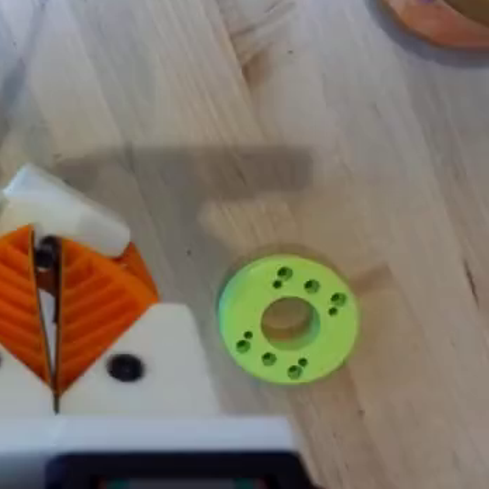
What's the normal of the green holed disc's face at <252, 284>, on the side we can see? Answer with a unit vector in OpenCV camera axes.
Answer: [0.21, 0.16, -0.97]
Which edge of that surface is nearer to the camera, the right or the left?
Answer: Left.
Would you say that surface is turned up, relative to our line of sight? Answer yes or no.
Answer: No.
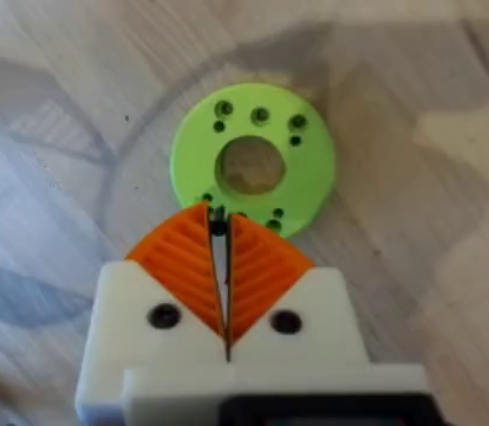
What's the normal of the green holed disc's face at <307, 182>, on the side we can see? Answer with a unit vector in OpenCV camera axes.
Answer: [-0.13, 0.36, -0.92]
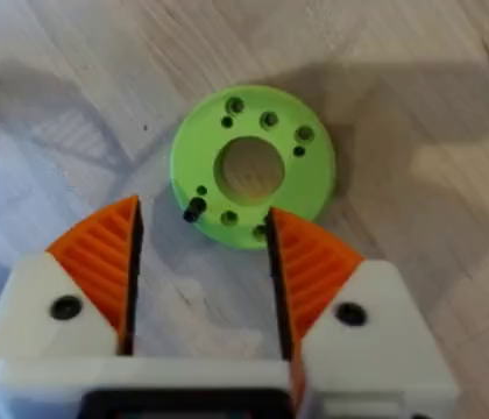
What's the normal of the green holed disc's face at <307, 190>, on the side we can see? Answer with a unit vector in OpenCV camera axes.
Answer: [-0.14, 0.26, -0.96]
